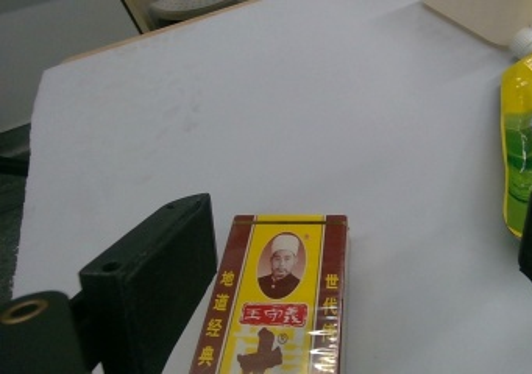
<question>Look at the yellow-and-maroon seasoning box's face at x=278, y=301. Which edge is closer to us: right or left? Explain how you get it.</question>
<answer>Normal (right, down, forward): [-0.26, -0.62, -0.74]
Result: right</answer>
